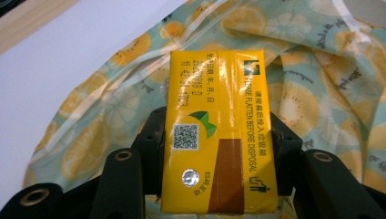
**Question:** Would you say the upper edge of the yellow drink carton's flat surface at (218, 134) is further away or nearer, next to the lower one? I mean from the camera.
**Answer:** Further away

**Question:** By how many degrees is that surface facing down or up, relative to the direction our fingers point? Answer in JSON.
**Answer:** {"direction": "up", "degrees": 39}

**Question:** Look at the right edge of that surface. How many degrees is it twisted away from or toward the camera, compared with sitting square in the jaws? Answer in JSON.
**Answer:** {"direction": "toward", "degrees": 2}

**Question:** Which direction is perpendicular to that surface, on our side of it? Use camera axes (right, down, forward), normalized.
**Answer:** [-0.04, -0.35, -0.94]

